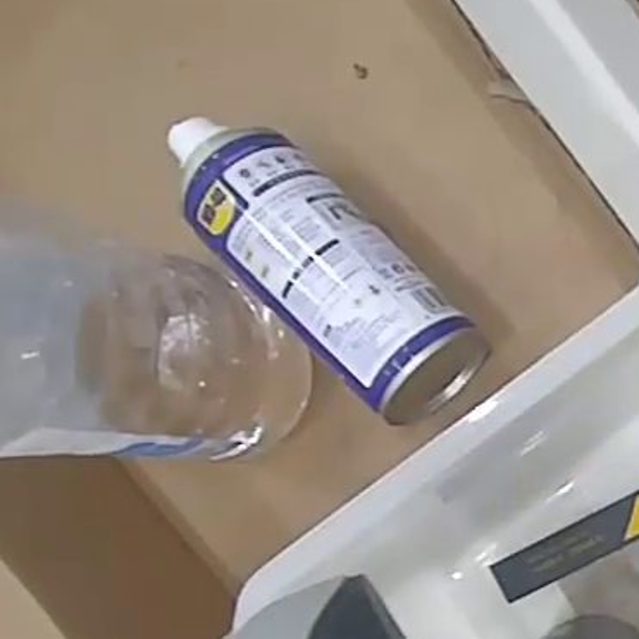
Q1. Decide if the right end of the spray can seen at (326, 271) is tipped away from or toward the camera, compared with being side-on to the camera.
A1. Toward the camera

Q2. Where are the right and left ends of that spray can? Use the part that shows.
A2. (452, 397) and (177, 122)

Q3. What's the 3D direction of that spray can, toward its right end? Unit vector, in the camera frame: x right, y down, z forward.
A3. x=0.61, y=0.66, z=-0.44

